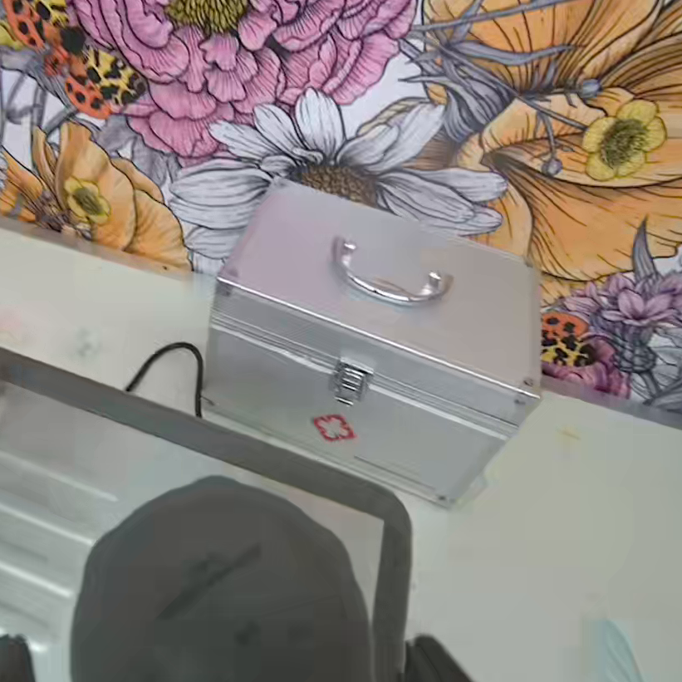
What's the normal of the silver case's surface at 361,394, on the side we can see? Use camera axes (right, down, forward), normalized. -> [-0.20, 0.63, -0.75]
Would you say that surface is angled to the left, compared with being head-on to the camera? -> Yes
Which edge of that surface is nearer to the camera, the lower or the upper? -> Upper
